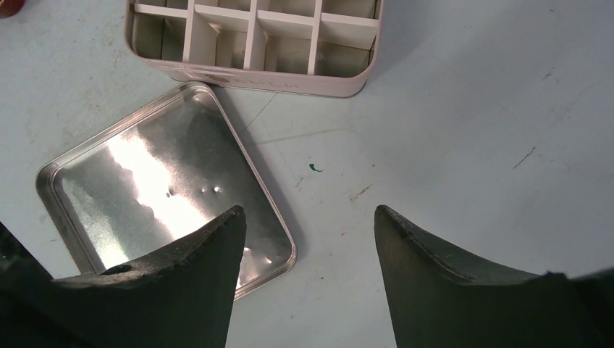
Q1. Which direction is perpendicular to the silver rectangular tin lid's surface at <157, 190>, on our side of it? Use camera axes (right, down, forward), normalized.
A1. x=-0.06, y=0.04, z=-1.00

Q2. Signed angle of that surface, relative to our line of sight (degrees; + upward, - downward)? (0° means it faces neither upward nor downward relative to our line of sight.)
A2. -6

